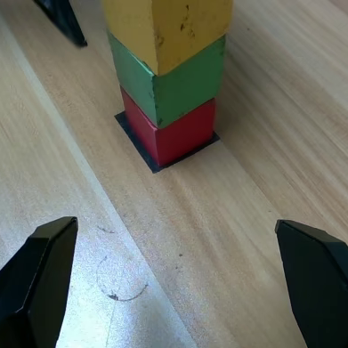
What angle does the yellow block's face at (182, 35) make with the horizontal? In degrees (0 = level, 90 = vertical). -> 90°
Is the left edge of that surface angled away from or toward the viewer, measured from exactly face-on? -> toward
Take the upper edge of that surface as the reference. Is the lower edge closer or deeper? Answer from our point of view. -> deeper
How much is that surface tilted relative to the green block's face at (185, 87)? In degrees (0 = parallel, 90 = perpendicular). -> 3°
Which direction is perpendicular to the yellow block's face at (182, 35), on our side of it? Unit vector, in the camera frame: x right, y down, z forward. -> [0.54, 0.72, -0.43]
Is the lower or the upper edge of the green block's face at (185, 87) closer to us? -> upper
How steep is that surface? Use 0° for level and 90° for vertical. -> 90°
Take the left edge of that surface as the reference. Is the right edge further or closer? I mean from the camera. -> further
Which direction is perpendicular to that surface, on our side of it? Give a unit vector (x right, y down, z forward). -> [0.50, 0.75, -0.44]
